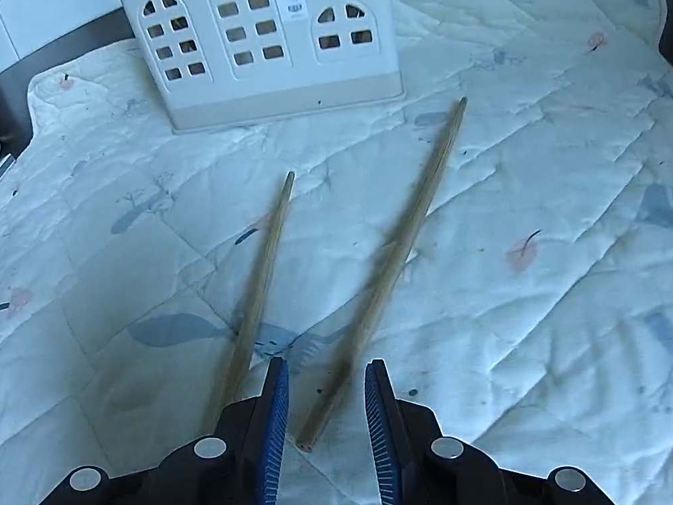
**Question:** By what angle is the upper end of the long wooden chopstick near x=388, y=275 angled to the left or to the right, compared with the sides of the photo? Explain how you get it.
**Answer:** Ends: upper x=464, y=97; lower x=304, y=450
Result: 24 degrees right

